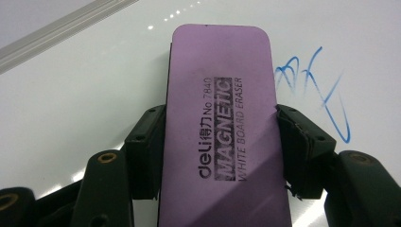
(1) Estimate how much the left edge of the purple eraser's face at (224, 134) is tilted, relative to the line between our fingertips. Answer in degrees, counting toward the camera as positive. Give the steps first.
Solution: Normal (right, down, forward): (0.02, -0.31, -0.95)
Line between the fingertips: (1.00, 0.00, 0.00)
Result: 1
